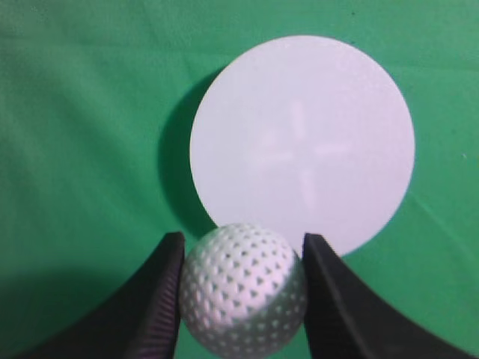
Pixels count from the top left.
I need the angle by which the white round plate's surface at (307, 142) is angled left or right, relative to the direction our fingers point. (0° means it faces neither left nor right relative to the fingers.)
1 deg left

